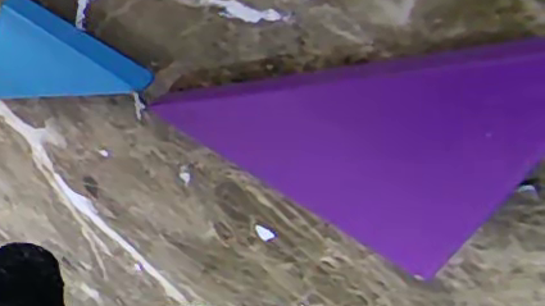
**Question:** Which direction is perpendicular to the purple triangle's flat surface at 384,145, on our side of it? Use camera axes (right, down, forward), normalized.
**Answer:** [-0.49, 0.54, -0.69]

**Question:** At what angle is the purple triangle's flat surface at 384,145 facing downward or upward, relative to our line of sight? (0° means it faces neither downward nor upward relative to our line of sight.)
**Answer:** down by 36°

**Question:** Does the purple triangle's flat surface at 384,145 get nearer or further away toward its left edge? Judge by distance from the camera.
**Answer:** further away

